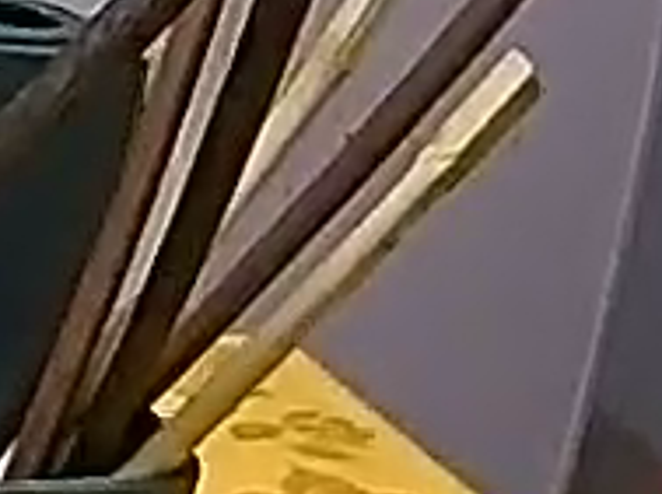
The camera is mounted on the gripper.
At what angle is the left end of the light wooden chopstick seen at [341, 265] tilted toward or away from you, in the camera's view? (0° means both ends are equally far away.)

6 degrees away.

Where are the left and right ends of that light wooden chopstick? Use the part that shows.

[138, 457] and [534, 66]

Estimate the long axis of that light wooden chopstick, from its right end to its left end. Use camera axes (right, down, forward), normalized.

(-0.74, 0.66, 0.11)

